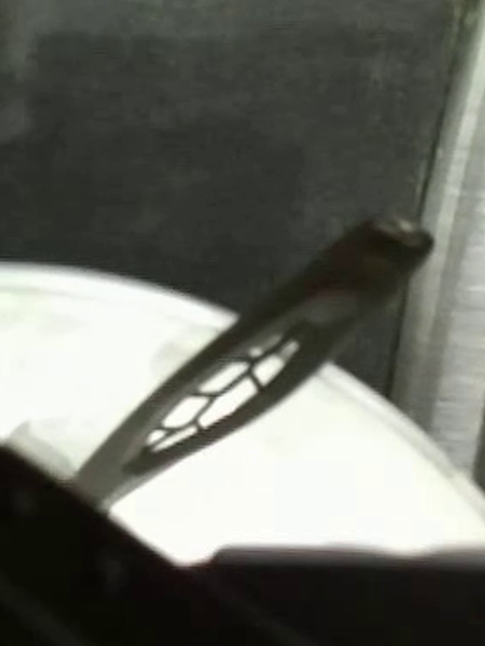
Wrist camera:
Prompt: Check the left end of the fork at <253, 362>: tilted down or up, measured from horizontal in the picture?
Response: Down

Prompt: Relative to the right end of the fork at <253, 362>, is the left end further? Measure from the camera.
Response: Yes

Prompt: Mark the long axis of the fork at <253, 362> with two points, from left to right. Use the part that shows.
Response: <87, 495> and <422, 228>

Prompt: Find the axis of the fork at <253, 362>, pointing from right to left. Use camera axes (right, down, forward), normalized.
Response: (-0.49, 0.42, 0.76)

